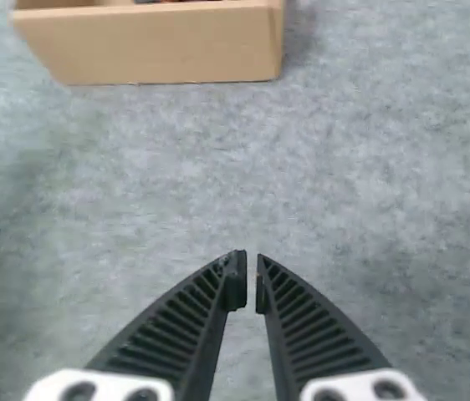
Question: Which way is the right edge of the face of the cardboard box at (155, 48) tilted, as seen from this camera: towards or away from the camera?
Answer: towards

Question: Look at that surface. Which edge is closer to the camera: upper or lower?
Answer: upper

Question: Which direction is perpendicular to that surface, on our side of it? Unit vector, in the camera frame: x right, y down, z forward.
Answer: [-0.11, 0.90, -0.41]

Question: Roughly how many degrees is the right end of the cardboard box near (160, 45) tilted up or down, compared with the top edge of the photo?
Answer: 2° up

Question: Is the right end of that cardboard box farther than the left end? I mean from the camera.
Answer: nope

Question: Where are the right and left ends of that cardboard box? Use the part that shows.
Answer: (283, 42) and (18, 51)

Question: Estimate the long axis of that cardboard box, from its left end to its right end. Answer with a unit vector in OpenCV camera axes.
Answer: [0.97, 0.02, -0.22]

